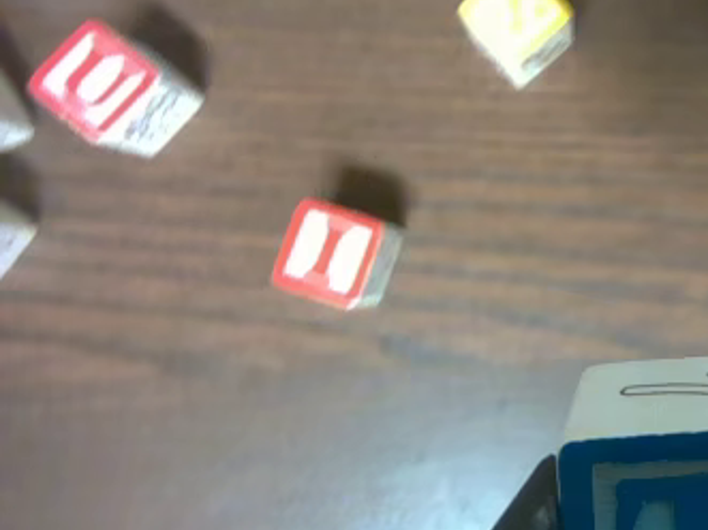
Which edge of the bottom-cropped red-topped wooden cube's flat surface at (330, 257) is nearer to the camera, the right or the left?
right

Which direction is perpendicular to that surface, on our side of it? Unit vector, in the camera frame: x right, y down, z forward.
[-0.30, -0.02, -0.95]

